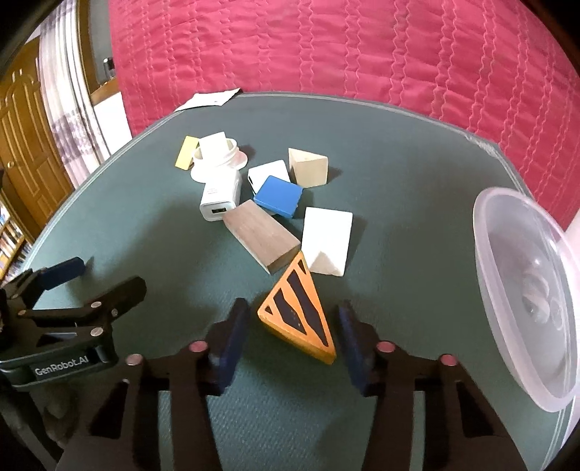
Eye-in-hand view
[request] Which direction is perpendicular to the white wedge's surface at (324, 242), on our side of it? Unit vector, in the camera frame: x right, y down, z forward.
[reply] [-0.16, -0.01, -0.99]
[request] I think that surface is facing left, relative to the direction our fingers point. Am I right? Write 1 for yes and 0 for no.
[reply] 1
